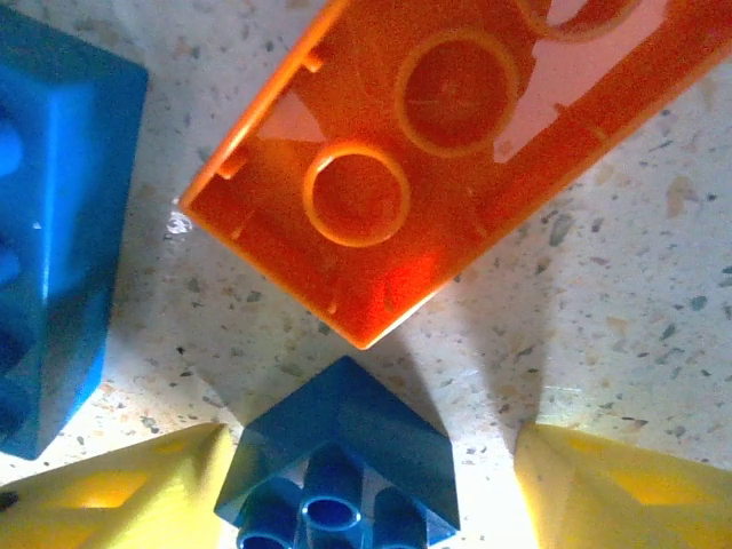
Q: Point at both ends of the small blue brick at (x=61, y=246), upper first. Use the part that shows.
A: (x=81, y=34) and (x=41, y=457)
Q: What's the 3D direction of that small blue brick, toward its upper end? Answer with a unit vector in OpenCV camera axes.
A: (0.40, -0.79, -0.46)
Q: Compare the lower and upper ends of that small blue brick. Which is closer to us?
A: upper
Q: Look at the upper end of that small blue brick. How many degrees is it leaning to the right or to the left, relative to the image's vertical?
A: right by 5°
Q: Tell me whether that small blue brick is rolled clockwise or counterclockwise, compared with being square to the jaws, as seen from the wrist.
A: CW
